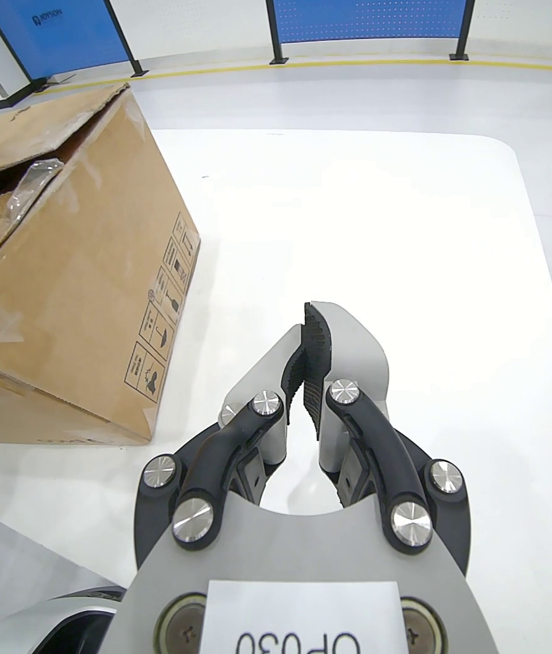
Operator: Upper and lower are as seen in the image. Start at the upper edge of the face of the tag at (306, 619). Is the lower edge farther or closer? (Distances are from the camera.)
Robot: Closer.
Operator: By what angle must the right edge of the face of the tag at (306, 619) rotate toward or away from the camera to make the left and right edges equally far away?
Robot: 0 deg.
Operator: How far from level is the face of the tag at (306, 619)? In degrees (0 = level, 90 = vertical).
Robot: 25 deg.
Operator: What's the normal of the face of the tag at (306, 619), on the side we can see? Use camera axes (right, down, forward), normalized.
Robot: (-0.06, -0.83, -0.55)
